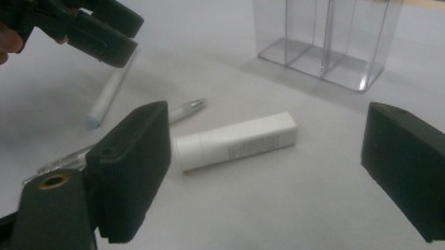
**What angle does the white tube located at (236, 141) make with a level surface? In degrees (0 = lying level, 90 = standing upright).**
3°

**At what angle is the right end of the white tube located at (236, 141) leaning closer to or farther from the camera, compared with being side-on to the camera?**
10° farther from the camera

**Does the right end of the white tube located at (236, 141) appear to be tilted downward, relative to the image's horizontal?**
No

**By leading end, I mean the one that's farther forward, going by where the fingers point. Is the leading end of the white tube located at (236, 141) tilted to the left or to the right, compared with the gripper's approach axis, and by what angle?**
74° to the right

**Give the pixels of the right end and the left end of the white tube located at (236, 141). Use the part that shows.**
(296, 126) and (174, 156)

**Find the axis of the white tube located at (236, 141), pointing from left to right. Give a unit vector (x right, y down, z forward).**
x=0.97, y=-0.23, z=0.13

